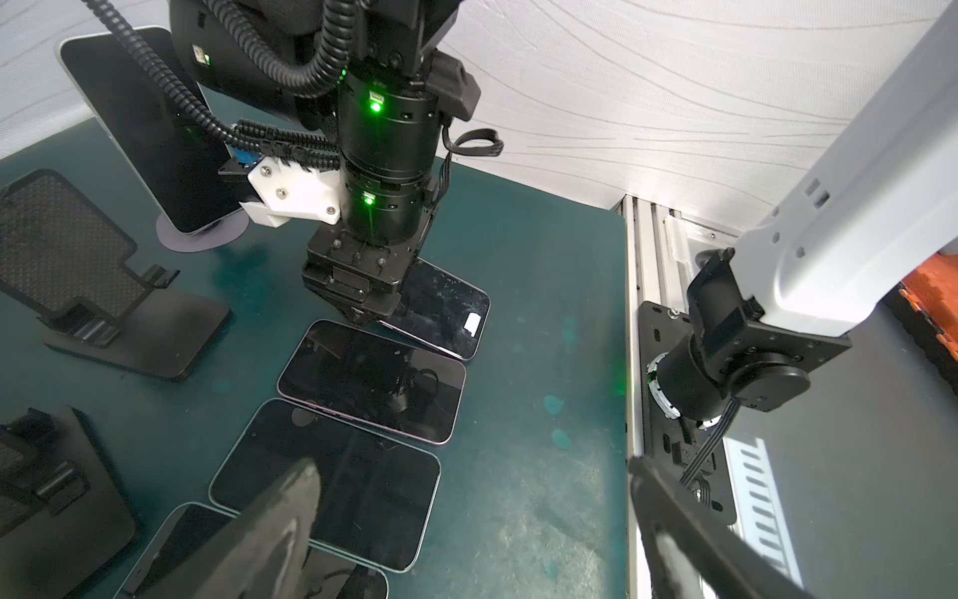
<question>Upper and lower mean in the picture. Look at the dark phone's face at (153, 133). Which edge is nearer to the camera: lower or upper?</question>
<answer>Upper.</answer>
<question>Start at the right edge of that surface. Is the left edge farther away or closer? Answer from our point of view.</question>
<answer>Closer.</answer>
